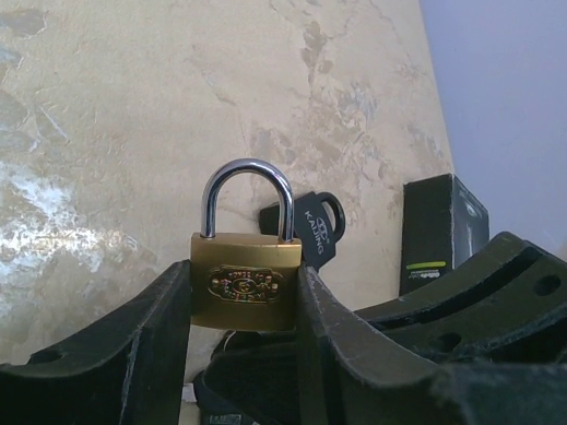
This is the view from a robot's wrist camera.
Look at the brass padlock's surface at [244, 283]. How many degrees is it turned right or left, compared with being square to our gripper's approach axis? left by 4 degrees
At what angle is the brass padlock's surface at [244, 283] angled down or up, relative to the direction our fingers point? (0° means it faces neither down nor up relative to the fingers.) up by 38 degrees
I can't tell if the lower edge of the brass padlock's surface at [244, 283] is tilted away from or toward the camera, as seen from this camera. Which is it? away
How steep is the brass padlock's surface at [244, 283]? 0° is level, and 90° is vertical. 52 degrees
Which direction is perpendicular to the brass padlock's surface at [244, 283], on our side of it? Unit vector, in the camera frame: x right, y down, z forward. x=0.00, y=0.18, z=-0.98
